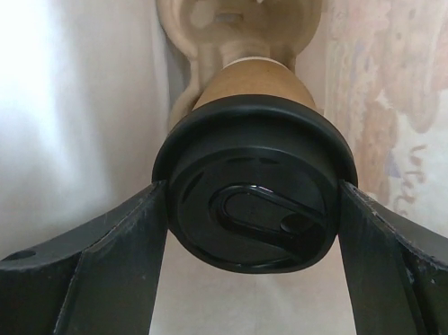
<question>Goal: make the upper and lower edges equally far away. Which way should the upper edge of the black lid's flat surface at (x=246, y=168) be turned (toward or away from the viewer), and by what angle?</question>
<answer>turn it away from the viewer by 37 degrees</answer>
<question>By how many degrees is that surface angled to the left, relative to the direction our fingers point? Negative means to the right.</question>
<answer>4</answer>
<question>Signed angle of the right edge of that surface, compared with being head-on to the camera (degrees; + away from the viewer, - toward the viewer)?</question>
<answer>-6</answer>
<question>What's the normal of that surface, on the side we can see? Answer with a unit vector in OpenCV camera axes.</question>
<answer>(-0.13, 0.59, -0.79)</answer>
